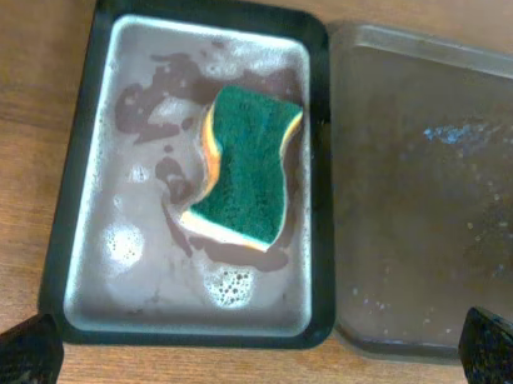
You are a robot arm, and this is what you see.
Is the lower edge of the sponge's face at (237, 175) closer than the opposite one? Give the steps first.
Normal (right, down, forward): [0.20, -0.28, -0.94]
Result: yes
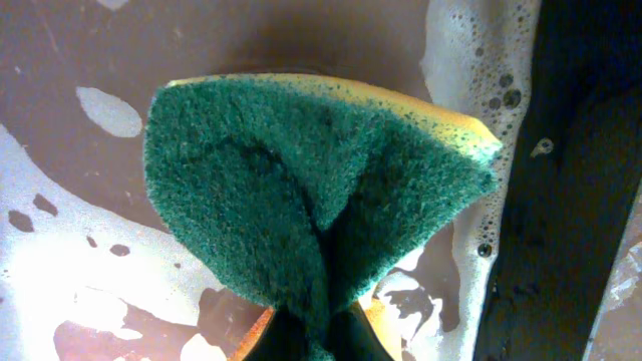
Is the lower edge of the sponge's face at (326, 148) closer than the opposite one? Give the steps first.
Normal (right, down, forward): [-0.13, 0.24, -0.96]
Result: no
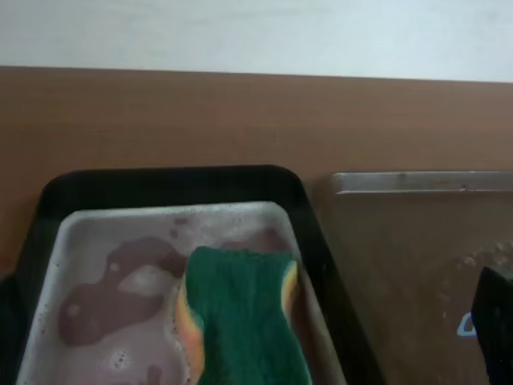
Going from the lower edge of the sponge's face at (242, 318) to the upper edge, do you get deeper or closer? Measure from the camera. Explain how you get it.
Normal (right, down, forward): [0.08, -0.77, -0.64]
Result: deeper
